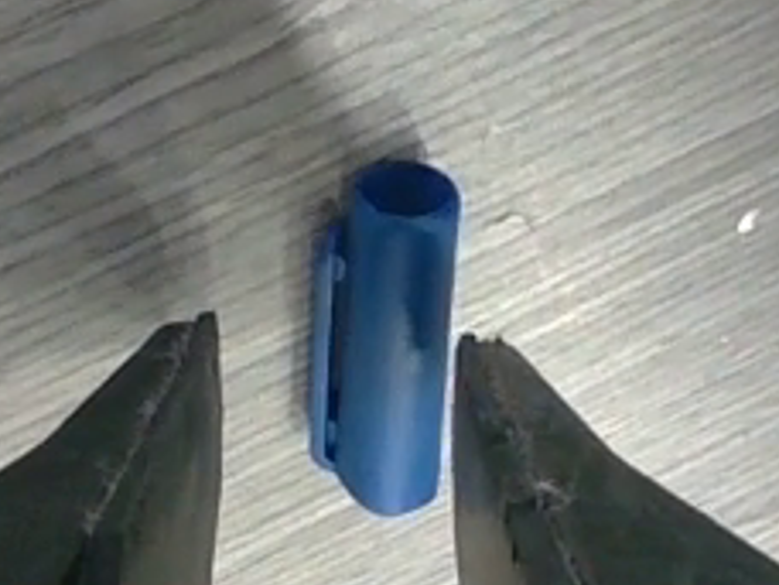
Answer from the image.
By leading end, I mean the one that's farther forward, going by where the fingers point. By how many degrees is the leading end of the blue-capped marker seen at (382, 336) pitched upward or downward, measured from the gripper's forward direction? Up by 72 degrees
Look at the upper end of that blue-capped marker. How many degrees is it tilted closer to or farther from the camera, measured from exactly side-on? Closer by 38 degrees
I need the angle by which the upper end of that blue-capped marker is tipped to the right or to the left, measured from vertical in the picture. 0 degrees
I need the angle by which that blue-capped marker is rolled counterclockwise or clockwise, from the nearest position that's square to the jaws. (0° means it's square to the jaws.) 0 degrees
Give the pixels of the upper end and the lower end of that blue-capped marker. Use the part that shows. (383, 161) and (381, 514)
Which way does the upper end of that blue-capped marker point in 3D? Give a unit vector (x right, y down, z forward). [0.01, -0.81, -0.59]
